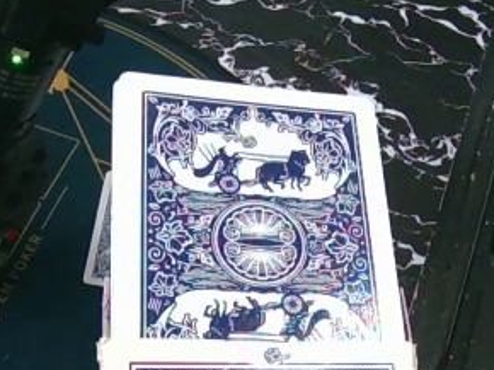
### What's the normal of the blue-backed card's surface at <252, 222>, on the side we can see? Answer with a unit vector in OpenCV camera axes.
(0.15, -0.58, -0.80)

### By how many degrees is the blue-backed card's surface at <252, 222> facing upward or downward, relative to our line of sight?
Up by 33°.

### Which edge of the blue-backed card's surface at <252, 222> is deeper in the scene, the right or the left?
Right.

